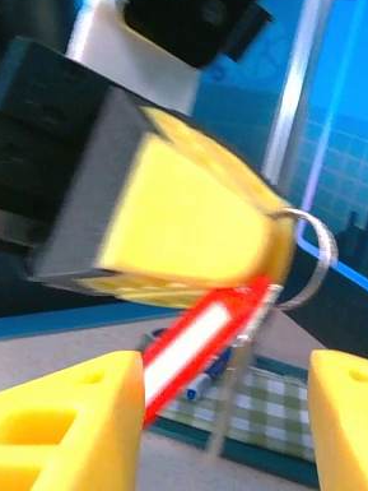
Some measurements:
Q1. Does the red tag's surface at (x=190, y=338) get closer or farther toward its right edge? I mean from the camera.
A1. closer

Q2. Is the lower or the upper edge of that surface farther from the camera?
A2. the upper edge

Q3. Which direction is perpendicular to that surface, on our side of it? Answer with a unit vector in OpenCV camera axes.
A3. [-0.56, -0.67, -0.48]

